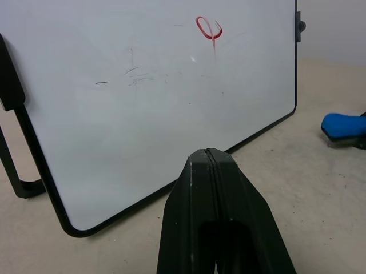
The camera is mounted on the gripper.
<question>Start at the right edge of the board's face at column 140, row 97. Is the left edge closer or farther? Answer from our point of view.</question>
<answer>Closer</answer>
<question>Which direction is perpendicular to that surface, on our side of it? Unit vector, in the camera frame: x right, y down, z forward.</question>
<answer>[0.62, 0.16, -0.77]</answer>
